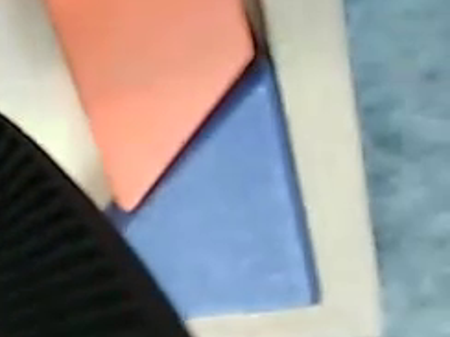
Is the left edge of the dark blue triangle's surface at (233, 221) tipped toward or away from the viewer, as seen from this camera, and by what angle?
13° toward the viewer.
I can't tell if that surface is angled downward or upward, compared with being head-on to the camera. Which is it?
Downward.
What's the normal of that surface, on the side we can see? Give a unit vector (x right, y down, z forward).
(0.17, 0.64, -0.75)
